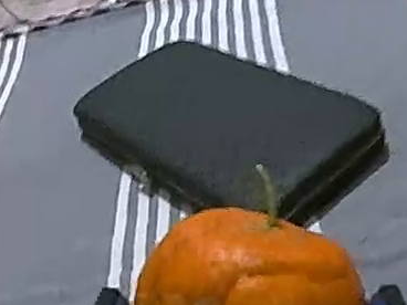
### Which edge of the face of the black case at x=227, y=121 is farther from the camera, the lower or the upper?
upper

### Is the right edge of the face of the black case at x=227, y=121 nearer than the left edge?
yes

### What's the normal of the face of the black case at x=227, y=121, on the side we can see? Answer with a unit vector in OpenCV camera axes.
(-0.30, -0.75, -0.59)

